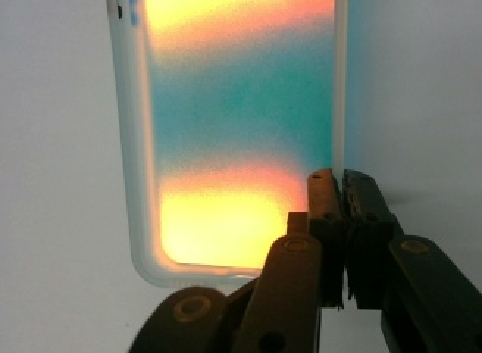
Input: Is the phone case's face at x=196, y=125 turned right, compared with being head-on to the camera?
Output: no
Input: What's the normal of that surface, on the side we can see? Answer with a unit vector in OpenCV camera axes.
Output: x=-0.41, y=0.17, z=-0.90
